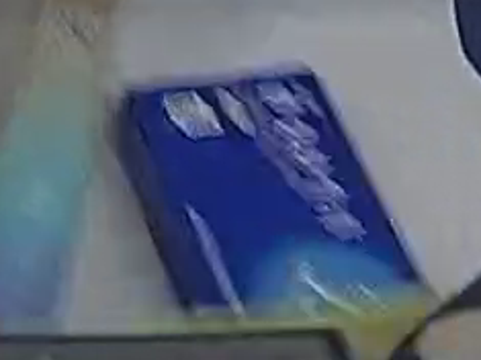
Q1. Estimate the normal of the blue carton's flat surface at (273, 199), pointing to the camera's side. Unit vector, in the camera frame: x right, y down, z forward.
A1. x=0.27, y=-0.61, z=-0.74

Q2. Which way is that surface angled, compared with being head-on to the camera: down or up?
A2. up

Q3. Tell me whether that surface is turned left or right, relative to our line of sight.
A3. right

